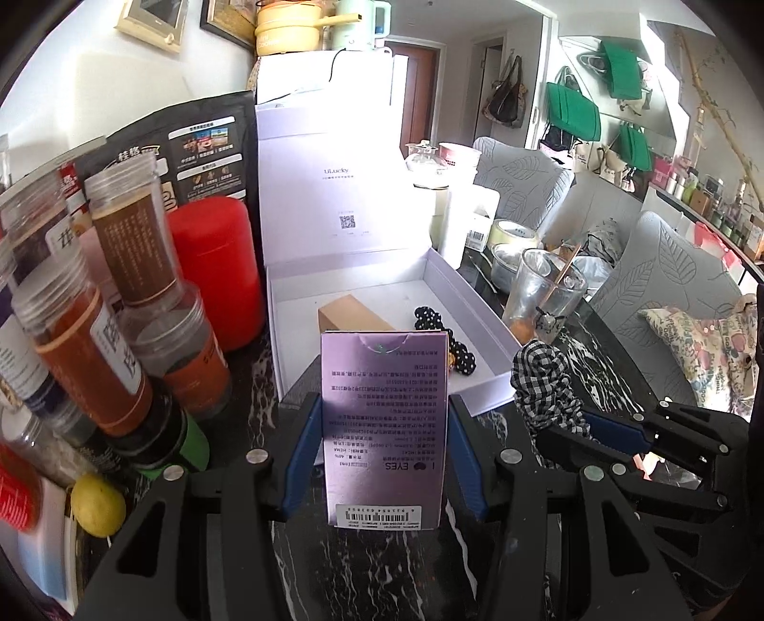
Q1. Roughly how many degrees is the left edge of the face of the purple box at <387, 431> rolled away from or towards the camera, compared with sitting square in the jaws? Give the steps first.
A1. Normal (right, down, forward): x=-0.06, y=-0.12, z=-0.99
Line between the fingertips: x=1.00, y=0.01, z=0.02
Result: 4 deg away

